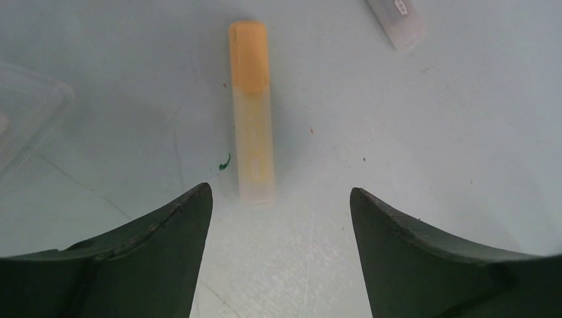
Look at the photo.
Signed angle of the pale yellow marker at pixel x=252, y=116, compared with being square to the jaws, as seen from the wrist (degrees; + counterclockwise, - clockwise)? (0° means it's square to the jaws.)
2

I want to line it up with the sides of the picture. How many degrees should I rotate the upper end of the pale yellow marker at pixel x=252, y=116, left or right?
Turn it right by 3°.

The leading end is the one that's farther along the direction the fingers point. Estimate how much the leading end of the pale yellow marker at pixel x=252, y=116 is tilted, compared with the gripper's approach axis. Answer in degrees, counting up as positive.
48

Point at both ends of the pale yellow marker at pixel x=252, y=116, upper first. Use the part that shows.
x=248, y=21 and x=256, y=203

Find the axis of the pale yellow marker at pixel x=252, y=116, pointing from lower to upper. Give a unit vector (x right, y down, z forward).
[-0.03, -0.99, -0.14]

